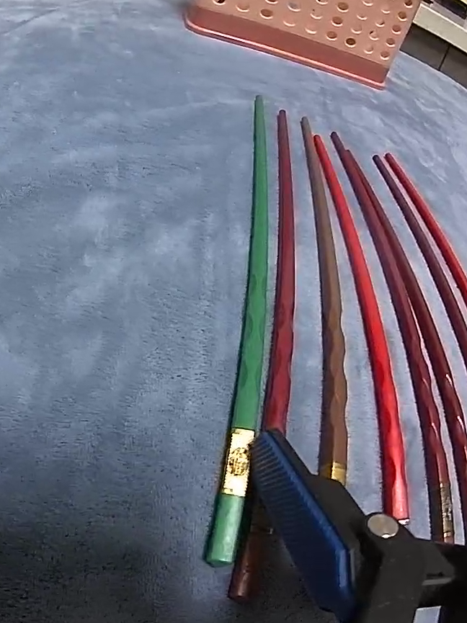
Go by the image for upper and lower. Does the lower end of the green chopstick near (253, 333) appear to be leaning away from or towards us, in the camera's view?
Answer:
towards us
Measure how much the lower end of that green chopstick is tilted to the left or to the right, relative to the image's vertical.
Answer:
5° to the left
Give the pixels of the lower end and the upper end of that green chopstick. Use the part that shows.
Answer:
(217, 567) and (258, 96)
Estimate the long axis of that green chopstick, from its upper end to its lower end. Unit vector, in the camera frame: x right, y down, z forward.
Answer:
(-0.09, 0.80, -0.59)
